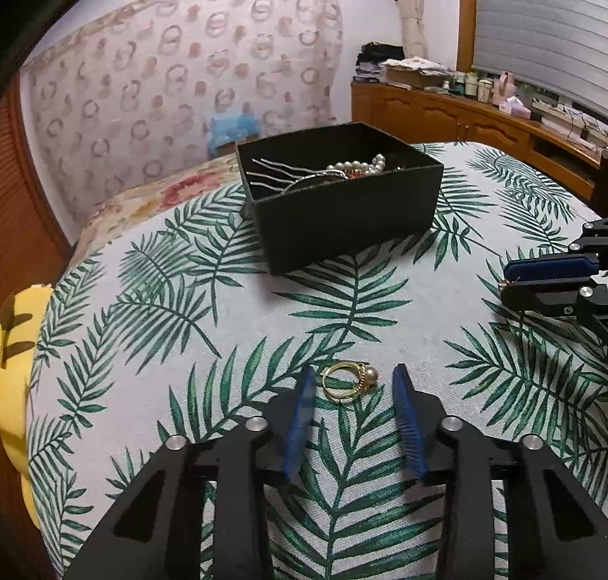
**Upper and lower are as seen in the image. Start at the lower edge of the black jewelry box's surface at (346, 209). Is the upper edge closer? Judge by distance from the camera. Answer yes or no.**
yes

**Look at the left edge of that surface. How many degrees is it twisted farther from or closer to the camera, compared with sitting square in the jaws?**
closer to the camera by 25 degrees

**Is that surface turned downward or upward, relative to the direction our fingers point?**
downward

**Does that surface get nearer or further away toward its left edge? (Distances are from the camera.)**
nearer

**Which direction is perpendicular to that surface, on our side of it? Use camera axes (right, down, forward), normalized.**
[0.32, 0.69, -0.65]

